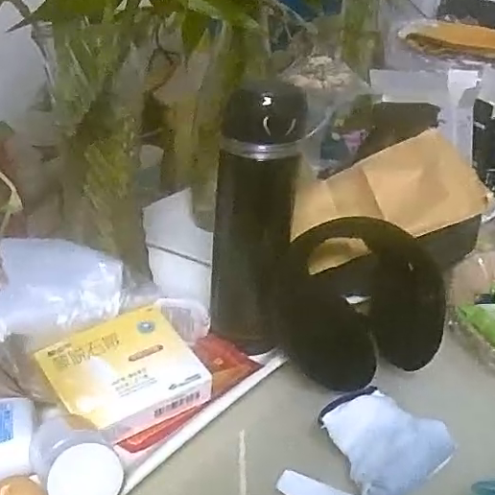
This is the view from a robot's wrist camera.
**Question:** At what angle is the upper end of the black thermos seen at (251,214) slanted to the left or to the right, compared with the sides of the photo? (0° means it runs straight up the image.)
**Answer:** to the right by 7 deg

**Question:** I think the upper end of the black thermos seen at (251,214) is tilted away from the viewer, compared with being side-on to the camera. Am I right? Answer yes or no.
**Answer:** no

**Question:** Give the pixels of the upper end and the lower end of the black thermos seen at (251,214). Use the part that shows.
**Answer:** (270,79) and (237,351)

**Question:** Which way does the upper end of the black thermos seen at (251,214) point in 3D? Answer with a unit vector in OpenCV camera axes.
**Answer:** x=0.08, y=-0.89, z=-0.45

